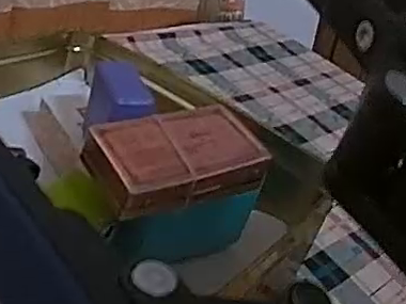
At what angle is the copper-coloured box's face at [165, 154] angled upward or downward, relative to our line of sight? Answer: 54 degrees up
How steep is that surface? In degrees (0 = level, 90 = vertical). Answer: 6 degrees
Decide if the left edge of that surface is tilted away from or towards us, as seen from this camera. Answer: Towards
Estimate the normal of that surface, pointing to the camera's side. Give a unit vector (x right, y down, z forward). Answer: (0.31, -0.78, -0.54)
